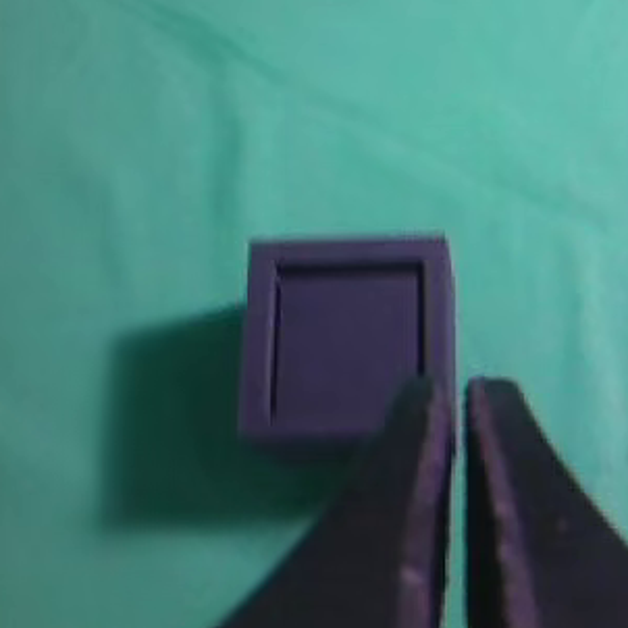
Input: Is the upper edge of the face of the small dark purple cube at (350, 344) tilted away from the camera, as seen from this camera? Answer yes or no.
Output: yes
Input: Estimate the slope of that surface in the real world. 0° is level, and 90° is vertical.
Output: 2°
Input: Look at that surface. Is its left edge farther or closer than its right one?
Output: farther
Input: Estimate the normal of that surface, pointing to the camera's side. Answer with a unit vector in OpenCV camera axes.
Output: [-0.22, -0.26, -0.94]
